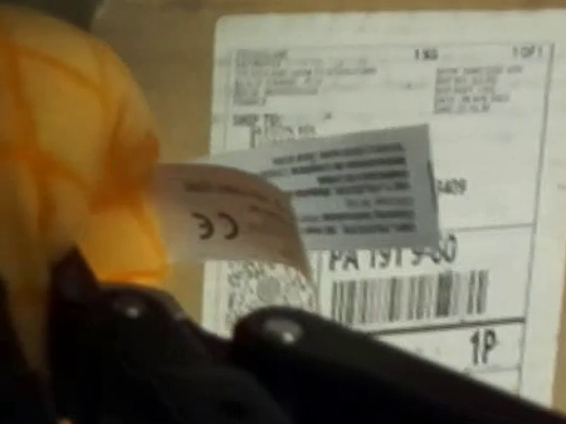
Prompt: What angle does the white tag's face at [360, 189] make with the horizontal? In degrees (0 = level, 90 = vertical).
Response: 9 deg

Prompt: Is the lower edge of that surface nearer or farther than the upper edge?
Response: farther

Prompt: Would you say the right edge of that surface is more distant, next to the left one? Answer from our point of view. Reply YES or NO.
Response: YES

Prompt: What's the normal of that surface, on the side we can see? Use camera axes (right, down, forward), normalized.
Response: (0.54, 0.14, -0.83)

